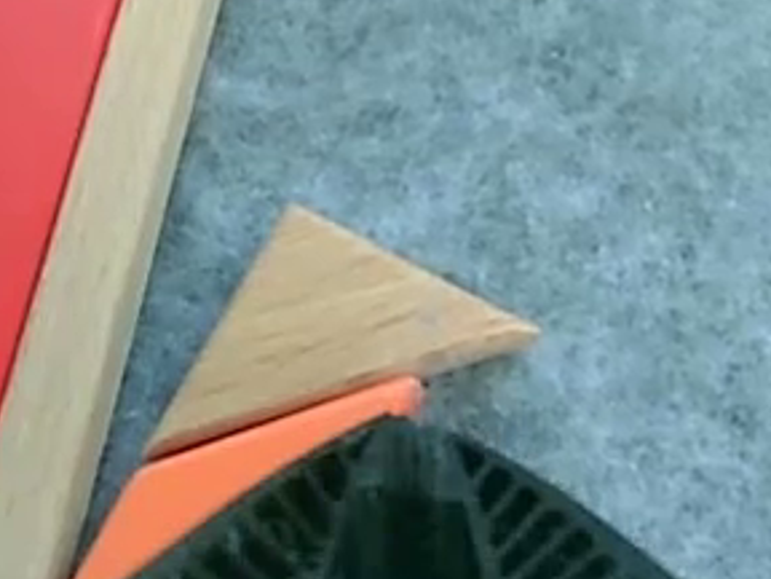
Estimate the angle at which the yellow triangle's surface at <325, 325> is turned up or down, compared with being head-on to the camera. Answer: 12° up.
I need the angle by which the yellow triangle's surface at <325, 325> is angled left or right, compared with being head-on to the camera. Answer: 7° left.
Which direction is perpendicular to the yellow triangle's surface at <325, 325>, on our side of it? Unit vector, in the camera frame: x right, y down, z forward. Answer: [-0.07, -0.23, -0.97]
